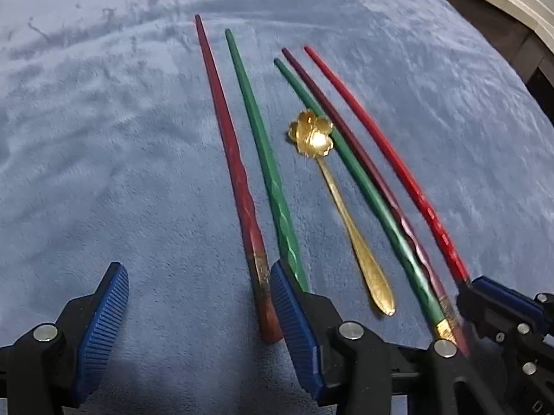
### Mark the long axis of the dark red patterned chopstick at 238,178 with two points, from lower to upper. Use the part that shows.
272,343 and 196,15

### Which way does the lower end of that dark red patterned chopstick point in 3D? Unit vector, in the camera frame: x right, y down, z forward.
(0.24, 0.87, -0.42)

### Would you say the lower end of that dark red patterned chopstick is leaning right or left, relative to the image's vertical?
right

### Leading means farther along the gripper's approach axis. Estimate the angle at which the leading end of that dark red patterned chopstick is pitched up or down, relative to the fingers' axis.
42° up

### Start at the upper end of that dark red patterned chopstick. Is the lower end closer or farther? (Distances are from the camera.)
closer

